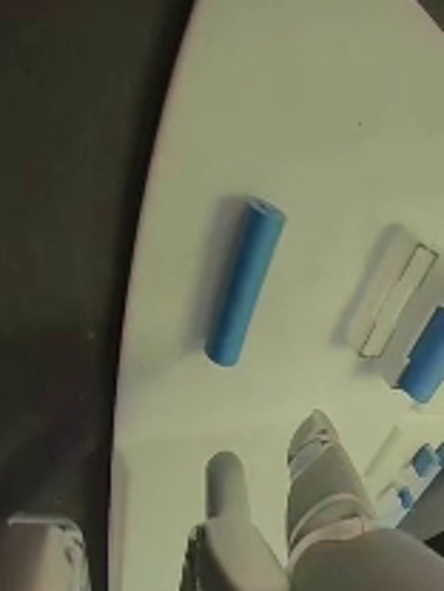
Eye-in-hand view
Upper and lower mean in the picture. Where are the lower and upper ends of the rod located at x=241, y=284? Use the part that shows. x=217, y=364 and x=269, y=203
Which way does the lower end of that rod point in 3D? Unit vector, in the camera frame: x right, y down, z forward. (-0.30, 0.86, 0.40)
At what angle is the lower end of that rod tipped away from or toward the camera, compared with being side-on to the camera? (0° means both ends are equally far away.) away by 22°
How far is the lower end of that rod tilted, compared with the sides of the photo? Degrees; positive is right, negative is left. -18
